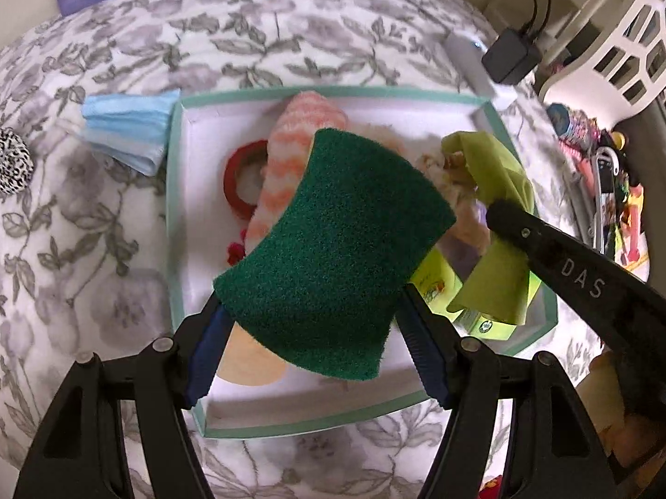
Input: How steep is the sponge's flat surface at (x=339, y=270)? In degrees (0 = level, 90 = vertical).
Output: 7 degrees
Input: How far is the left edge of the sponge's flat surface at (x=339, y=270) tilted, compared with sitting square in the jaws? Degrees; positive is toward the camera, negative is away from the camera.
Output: 6
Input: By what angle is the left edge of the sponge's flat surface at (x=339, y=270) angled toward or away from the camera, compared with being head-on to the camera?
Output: 12 degrees toward the camera
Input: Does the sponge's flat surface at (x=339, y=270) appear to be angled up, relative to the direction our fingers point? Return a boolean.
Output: true
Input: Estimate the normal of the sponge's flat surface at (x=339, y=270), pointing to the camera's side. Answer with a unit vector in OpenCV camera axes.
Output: x=0.18, y=-0.08, z=-0.98
